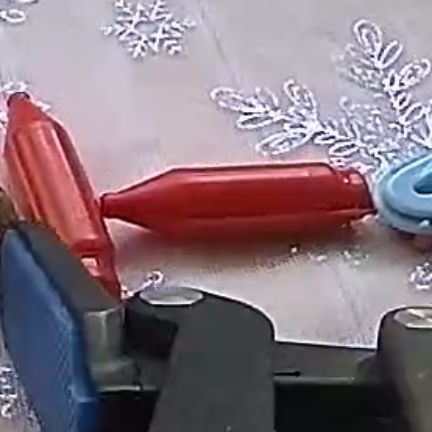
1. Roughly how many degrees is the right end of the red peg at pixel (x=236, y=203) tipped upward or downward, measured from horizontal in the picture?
2° up
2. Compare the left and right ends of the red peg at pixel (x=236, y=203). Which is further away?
right
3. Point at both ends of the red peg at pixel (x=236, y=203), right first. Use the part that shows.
(x=373, y=197) and (x=99, y=207)
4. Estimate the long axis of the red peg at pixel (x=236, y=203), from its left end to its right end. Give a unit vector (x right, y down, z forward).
x=0.96, y=-0.02, z=0.27
